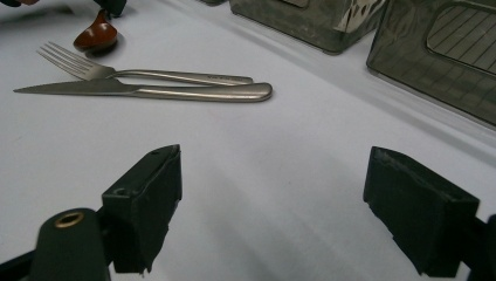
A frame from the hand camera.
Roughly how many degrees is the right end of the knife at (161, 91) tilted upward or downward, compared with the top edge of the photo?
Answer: 2 degrees down
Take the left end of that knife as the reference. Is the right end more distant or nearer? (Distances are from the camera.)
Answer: Nearer
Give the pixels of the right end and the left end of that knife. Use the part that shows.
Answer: (271, 96) and (13, 85)
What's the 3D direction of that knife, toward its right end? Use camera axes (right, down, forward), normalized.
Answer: (0.98, 0.08, -0.18)
